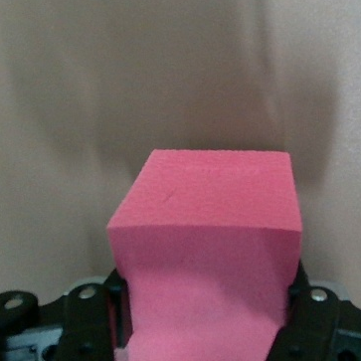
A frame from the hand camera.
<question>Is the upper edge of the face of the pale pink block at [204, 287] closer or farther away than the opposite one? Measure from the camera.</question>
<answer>Closer.</answer>
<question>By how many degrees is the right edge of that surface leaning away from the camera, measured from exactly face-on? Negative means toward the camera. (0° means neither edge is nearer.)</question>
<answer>-7</answer>
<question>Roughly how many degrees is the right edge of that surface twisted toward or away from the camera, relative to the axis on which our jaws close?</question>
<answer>Toward the camera by 1°.</answer>
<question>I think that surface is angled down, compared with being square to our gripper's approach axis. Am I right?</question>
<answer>Yes.</answer>
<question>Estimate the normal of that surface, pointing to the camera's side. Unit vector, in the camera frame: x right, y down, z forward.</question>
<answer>[-0.15, 0.45, -0.88]</answer>
